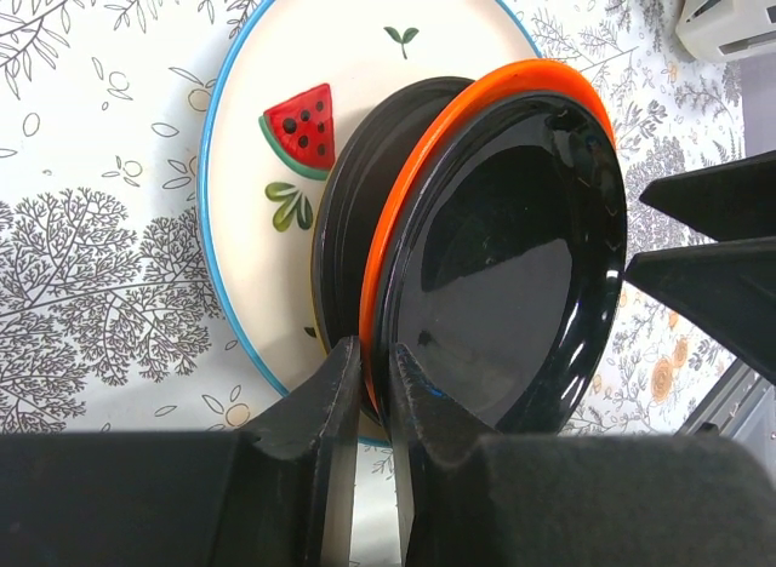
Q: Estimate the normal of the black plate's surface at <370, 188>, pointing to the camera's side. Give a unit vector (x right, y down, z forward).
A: x=0.66, y=0.15, z=-0.74
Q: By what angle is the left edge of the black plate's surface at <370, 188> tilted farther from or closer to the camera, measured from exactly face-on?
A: 39° closer.
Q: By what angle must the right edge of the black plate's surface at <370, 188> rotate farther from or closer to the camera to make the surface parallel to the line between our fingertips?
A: Turn it 40° closer to the camera.
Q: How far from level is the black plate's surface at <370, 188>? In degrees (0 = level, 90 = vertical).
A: 8°.
